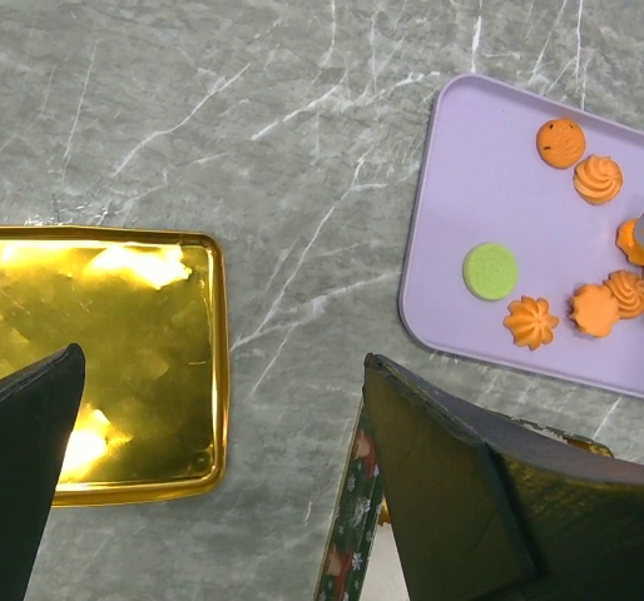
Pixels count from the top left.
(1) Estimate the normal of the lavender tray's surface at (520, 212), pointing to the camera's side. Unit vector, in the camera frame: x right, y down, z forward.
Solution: [0.34, -0.08, -0.94]
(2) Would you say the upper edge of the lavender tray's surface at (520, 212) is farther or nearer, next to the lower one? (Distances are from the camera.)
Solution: farther
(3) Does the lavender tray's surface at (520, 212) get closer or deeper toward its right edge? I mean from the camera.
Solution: deeper
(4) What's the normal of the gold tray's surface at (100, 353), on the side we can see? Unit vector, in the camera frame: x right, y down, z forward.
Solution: [0.34, -0.06, -0.94]
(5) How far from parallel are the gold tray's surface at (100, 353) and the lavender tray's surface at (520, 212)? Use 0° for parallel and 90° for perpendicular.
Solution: 1 degree
